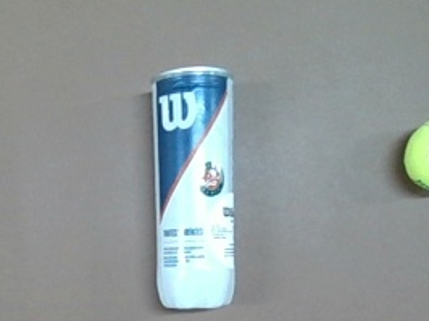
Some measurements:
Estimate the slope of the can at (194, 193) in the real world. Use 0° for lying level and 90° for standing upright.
0 deg
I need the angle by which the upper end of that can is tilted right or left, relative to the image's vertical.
0 deg
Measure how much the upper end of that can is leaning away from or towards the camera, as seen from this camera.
away by 5 deg
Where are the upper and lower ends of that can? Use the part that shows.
(193, 67) and (194, 308)
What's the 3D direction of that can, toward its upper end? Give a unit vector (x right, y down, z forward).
[-0.02, -0.99, 0.13]
